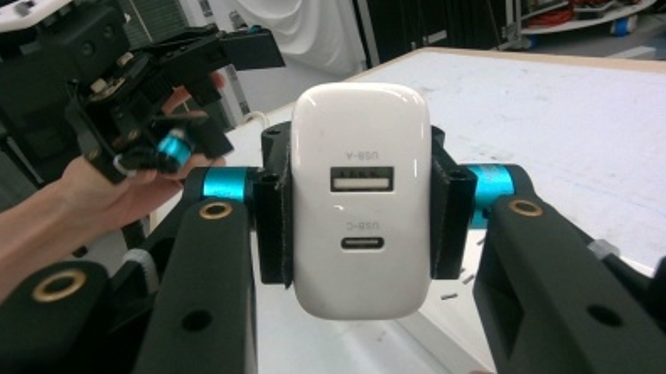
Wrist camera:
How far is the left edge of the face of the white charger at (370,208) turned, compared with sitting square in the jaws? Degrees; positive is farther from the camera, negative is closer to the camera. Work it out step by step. Normal (right, down, forward): x=-0.03, y=0.11, z=-0.99
Line between the fingertips: x=1.00, y=0.00, z=0.04
Result: 4
